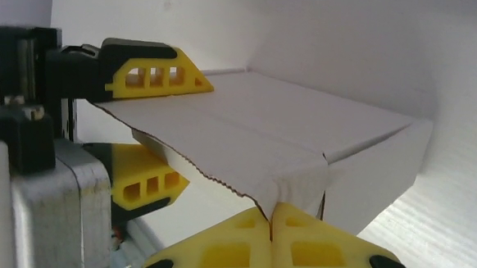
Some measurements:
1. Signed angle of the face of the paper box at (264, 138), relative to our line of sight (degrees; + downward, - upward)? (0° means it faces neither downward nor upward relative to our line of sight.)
-69
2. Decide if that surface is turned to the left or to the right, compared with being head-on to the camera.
Right.
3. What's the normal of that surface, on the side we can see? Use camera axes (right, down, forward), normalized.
x=0.10, y=-0.93, z=-0.35
